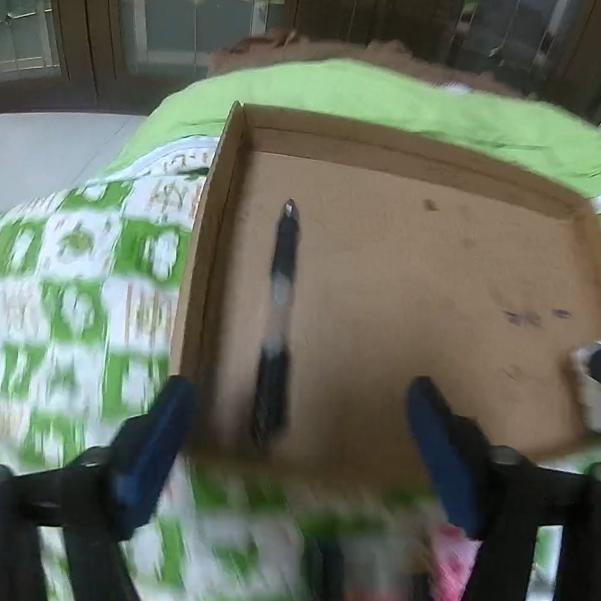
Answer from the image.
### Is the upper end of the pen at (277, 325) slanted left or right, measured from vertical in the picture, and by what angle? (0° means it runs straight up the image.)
5 deg right

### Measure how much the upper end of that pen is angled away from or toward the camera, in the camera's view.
24 deg away from the camera

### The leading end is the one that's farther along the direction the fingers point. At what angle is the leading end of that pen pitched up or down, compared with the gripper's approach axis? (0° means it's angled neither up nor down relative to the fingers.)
46 deg up

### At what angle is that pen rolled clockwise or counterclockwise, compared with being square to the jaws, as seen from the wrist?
4 deg clockwise

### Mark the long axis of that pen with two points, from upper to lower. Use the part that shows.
(288, 199) and (267, 451)

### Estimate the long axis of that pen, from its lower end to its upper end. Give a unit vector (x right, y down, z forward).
x=0.05, y=-0.90, z=0.43

